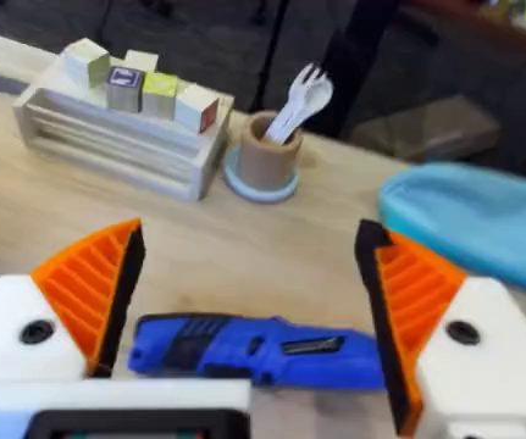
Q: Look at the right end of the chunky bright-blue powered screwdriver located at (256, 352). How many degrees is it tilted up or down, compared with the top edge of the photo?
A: Down by 6°.
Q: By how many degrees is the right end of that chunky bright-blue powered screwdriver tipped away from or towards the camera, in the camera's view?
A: Away by 7°.
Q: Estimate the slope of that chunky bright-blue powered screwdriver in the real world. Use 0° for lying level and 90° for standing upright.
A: 4°.
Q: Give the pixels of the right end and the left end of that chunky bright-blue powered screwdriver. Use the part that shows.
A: (383, 365) and (132, 338)
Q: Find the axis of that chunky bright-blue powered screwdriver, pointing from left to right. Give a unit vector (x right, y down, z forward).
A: [0.99, 0.12, 0.10]
